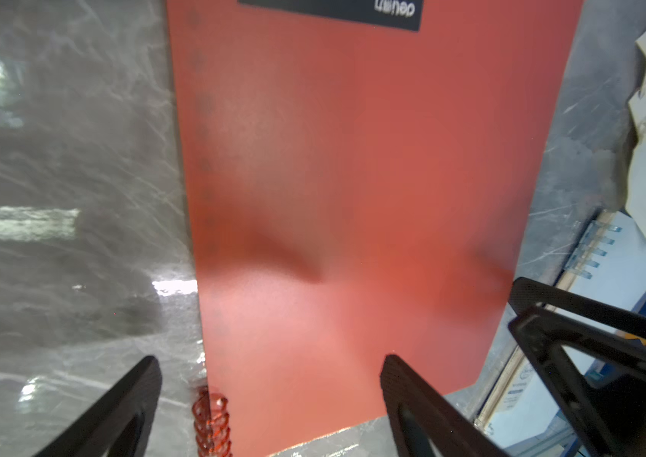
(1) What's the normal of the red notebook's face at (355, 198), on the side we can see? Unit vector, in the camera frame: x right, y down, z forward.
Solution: x=0.49, y=0.35, z=-0.80
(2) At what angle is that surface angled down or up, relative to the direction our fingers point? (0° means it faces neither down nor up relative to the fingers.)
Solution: Up by 6°
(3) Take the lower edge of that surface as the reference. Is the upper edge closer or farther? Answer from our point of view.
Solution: Closer
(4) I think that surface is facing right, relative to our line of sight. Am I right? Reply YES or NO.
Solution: YES
